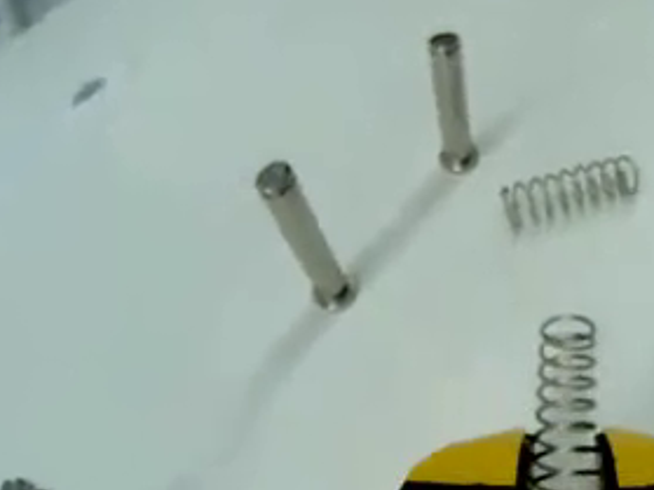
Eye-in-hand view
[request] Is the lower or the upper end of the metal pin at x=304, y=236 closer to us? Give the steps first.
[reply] Ends: upper x=268, y=165; lower x=344, y=306
Axis, lower to upper (right, down, forward): [-0.32, -0.62, -0.72]
Result: The upper end.
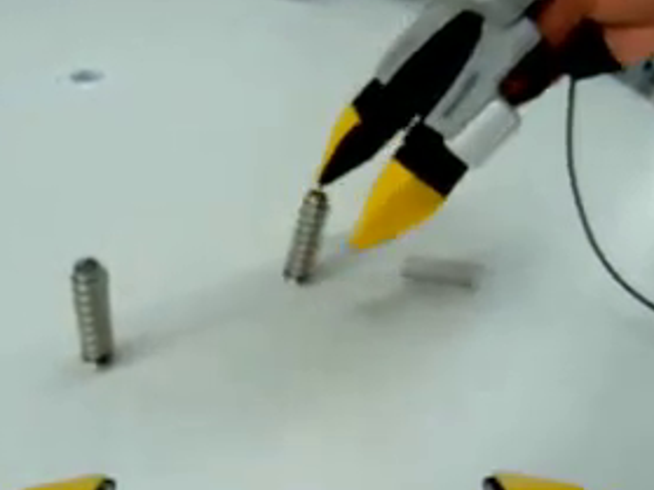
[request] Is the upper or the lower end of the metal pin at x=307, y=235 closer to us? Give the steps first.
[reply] Ends: upper x=319, y=189; lower x=295, y=282
Axis, lower to upper (right, down, forward): [0.23, -0.80, -0.56]
Result: The upper end.
